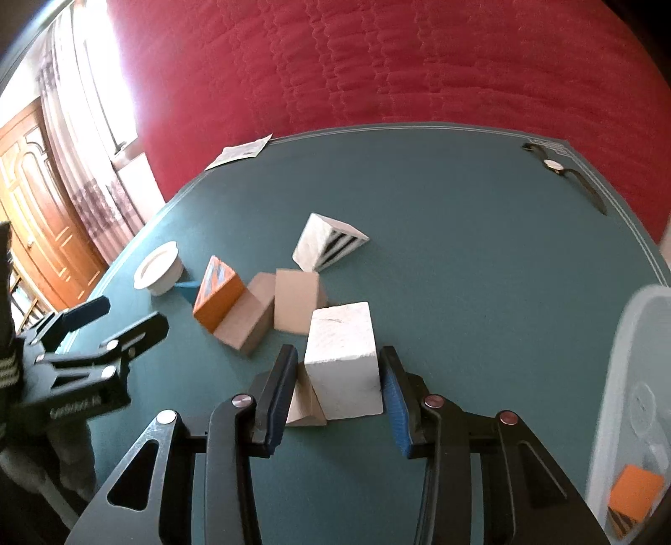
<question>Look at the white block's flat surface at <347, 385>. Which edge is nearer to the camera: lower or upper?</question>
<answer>Upper.</answer>
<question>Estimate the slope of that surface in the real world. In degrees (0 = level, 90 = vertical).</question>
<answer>66°.</answer>
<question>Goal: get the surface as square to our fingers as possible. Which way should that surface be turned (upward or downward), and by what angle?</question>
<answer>Turn it up by 9°.</answer>
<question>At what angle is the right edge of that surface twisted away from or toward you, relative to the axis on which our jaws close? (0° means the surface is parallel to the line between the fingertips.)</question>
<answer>0°.</answer>
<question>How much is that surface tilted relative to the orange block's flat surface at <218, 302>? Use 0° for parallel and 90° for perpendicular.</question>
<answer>46°.</answer>
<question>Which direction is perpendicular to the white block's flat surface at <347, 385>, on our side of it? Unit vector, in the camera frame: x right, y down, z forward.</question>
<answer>(0.00, 0.37, -0.93)</answer>
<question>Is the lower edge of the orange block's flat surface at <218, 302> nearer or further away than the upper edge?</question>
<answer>Further away.</answer>
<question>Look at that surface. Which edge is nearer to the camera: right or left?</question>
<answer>Left.</answer>
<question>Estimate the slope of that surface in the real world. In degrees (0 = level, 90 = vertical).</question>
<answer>84°.</answer>
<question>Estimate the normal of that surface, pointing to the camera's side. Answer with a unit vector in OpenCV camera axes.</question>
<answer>(0.72, 0.28, -0.64)</answer>
